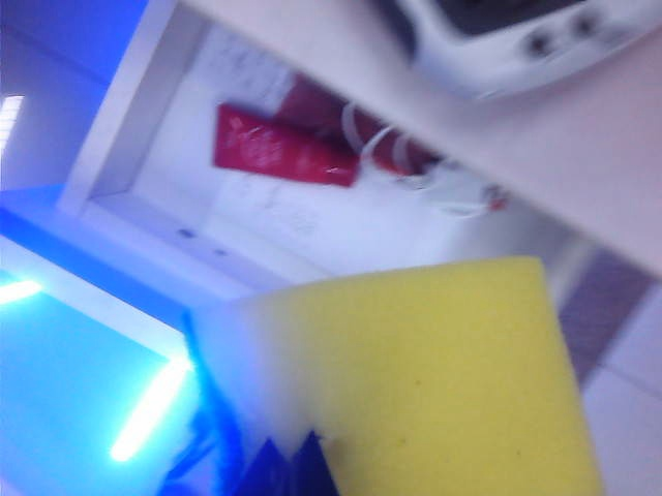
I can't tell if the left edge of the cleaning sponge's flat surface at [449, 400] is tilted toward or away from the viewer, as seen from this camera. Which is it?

toward the viewer

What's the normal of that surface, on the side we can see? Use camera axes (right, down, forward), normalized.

(0.41, -0.34, -0.85)

